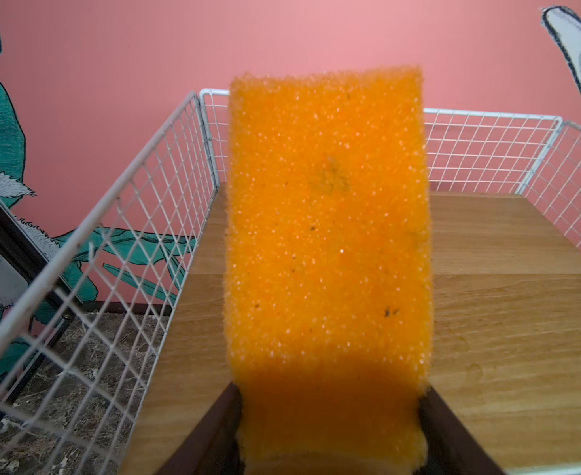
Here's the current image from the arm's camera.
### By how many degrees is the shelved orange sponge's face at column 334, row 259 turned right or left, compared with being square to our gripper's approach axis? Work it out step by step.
Normal (right, down, forward): x=-0.14, y=-0.07, z=-0.99
Fingers: x=0.10, y=-0.47, z=0.88
Result: 2° left

